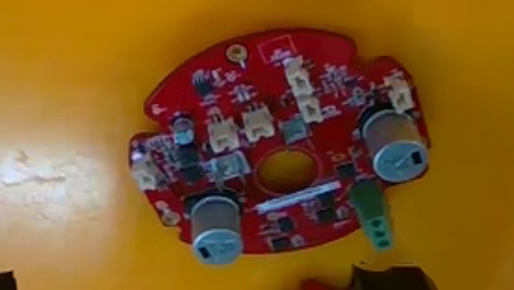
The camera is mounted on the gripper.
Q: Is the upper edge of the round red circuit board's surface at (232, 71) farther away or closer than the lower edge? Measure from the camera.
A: Closer
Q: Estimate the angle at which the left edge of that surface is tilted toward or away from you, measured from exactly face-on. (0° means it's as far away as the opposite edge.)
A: 6° toward me
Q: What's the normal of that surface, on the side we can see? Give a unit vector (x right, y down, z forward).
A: x=0.11, y=0.67, z=-0.73
